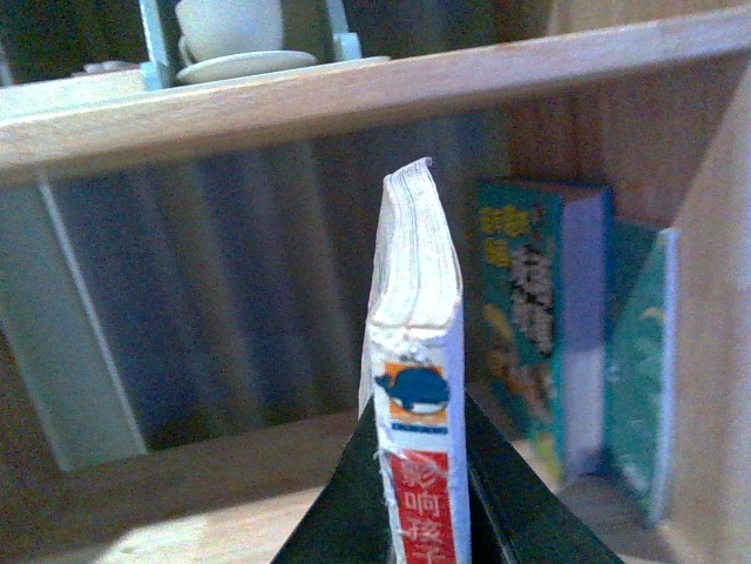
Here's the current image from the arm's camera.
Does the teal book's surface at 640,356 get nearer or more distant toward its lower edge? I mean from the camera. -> More distant
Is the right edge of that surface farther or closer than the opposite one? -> Closer
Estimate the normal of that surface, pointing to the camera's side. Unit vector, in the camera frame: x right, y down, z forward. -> x=-0.97, y=0.20, z=-0.12
